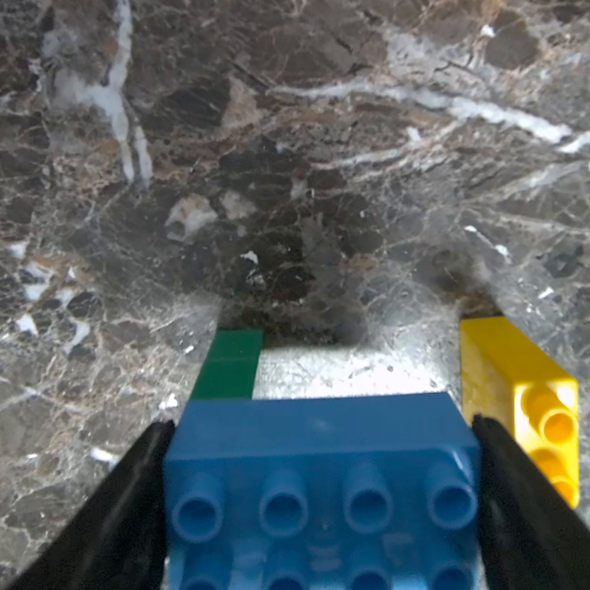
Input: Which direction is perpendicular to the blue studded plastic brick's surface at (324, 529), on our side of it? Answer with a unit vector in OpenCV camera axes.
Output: x=-0.01, y=0.26, z=-0.97
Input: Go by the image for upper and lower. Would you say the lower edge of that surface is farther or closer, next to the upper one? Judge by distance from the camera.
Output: farther
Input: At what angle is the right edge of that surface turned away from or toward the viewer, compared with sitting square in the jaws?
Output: away from the viewer by 2°
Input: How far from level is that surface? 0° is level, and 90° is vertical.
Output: 4°
